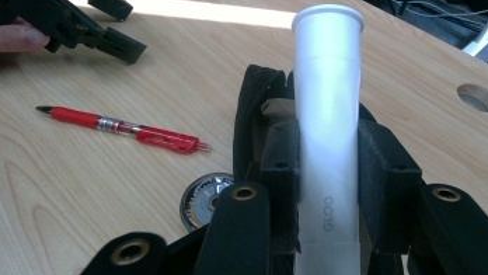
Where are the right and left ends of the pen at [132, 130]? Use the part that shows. [208, 149] and [36, 107]
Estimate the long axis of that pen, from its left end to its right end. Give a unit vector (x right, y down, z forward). x=0.95, y=0.23, z=-0.19
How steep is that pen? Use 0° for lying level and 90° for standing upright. 0°
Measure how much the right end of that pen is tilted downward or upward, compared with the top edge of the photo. 14° downward
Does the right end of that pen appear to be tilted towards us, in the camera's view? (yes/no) yes
